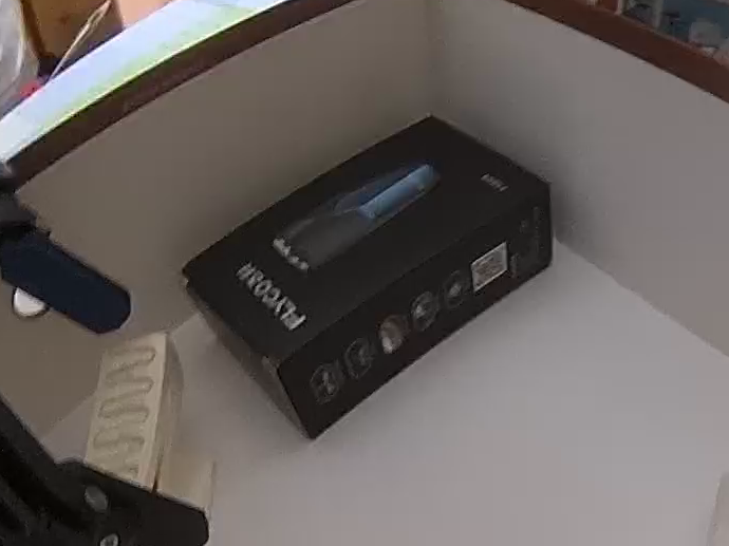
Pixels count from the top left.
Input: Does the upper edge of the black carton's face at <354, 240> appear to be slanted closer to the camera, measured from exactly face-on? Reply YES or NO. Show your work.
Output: Normal (right, down, forward): x=-0.19, y=-0.71, z=-0.68
Result: NO
